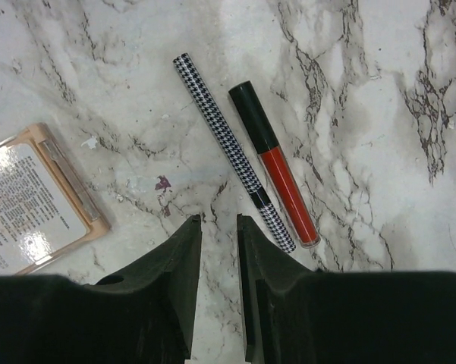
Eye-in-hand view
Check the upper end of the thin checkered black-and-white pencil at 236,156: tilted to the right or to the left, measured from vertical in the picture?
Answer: to the left
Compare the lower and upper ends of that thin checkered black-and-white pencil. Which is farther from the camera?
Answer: the lower end
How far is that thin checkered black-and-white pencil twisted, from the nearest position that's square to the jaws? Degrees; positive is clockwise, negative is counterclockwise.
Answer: -33
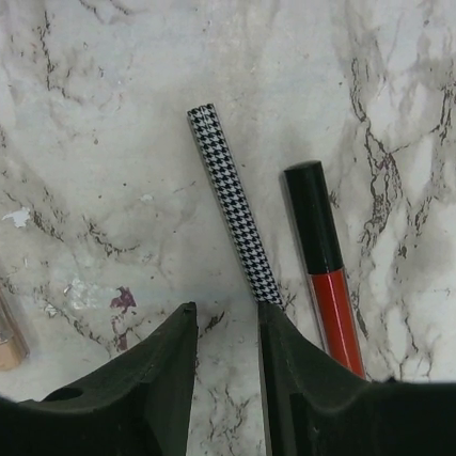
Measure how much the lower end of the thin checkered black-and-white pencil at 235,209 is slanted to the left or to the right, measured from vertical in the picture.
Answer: 20° to the right
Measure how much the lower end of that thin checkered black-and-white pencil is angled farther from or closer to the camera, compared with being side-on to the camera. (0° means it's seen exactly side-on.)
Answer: 9° farther from the camera
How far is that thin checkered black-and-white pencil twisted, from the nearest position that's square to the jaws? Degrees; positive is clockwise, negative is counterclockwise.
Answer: -21
